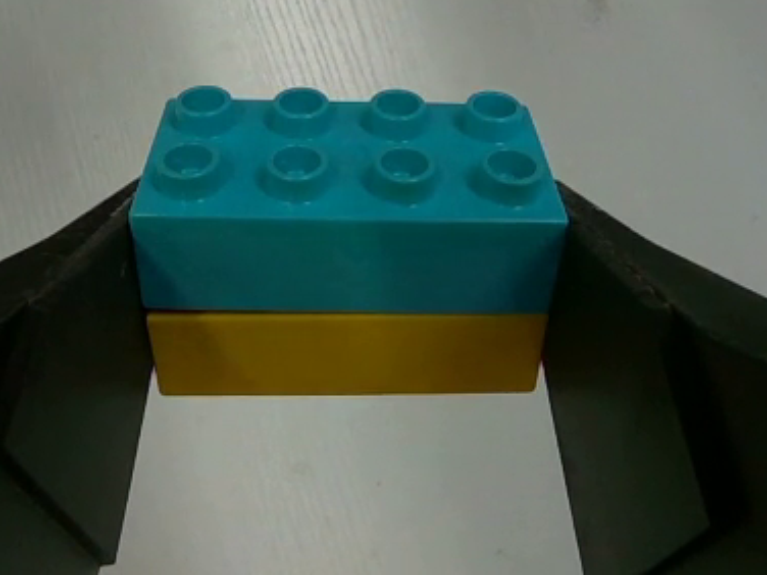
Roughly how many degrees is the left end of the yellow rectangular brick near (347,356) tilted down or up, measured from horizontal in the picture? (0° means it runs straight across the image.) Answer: 0 degrees
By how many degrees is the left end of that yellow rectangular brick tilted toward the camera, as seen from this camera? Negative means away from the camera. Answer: 2
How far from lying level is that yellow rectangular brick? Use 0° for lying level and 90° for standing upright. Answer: 12 degrees
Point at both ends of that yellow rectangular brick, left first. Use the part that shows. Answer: (147,355) and (548,356)
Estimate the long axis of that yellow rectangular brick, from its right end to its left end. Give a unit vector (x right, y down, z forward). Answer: [-1.00, 0.00, -0.08]
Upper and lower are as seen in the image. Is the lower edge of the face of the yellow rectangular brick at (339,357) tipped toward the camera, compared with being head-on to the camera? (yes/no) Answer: No
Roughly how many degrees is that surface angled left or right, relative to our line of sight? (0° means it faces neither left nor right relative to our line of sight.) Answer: Right by 1 degree
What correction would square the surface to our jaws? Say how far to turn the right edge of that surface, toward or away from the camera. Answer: Turn it toward the camera by 2 degrees
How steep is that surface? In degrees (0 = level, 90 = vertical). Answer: 47 degrees
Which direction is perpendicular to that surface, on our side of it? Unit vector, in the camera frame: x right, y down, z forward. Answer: [0.05, 0.73, -0.68]
